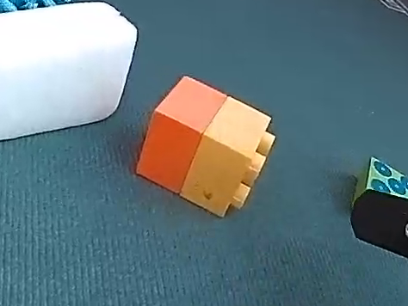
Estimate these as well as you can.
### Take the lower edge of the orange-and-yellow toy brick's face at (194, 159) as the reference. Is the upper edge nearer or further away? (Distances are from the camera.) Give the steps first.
Normal (right, down, forward): [-0.31, 0.49, -0.81]
Result: Nearer.

